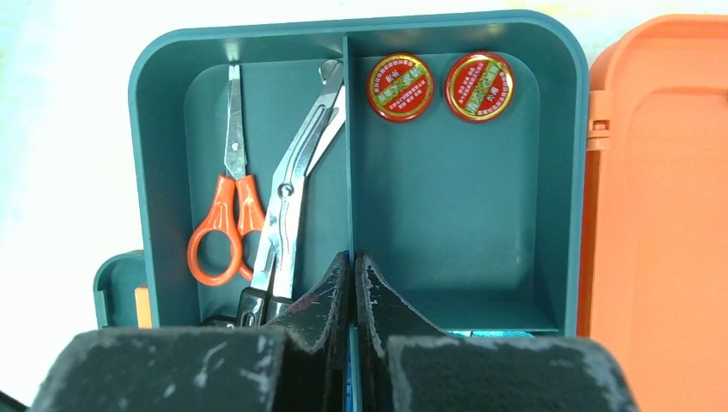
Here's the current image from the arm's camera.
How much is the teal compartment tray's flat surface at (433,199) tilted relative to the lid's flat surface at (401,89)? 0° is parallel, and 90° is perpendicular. 4 degrees
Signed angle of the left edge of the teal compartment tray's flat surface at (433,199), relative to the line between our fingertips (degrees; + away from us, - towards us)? 4
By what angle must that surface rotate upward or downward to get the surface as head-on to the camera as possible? turn it 7 degrees upward
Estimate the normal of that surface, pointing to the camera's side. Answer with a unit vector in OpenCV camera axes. (-0.06, 0.13, -0.99)
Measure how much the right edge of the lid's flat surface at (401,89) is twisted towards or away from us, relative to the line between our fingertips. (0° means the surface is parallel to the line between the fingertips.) 8 degrees towards us
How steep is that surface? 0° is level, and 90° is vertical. 3 degrees
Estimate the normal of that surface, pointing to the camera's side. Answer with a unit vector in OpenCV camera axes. (-0.13, 0.13, -0.98)
